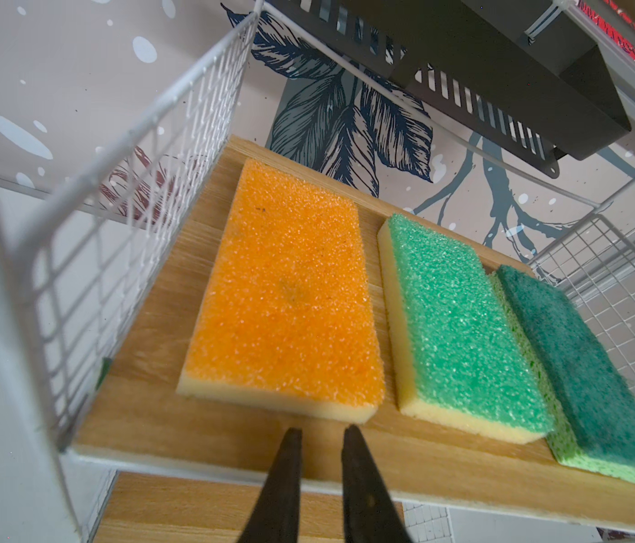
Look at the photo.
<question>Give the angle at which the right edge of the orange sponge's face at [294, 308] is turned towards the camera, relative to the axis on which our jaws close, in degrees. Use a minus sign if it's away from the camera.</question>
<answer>-22</answer>
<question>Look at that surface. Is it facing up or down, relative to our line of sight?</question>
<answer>Up</answer>
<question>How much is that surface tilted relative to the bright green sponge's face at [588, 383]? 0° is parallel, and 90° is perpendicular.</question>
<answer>2°</answer>
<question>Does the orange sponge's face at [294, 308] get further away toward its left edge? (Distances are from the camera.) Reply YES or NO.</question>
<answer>NO</answer>
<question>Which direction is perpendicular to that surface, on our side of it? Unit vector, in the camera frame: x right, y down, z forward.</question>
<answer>[0.37, -0.61, -0.70]</answer>
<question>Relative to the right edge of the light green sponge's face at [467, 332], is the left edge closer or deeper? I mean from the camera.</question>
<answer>Closer</answer>
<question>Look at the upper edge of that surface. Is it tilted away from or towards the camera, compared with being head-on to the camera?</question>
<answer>Away from the camera</answer>
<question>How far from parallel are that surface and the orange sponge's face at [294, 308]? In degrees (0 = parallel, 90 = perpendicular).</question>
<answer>3°</answer>
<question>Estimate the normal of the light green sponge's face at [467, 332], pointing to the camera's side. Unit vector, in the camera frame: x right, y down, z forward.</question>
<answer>[0.40, -0.63, -0.67]</answer>
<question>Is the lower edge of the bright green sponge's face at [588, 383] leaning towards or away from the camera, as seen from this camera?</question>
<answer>Towards the camera</answer>
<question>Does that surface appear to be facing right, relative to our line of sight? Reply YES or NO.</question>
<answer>YES</answer>
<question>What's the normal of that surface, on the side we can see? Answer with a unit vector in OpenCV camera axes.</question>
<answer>[0.39, -0.63, -0.67]</answer>
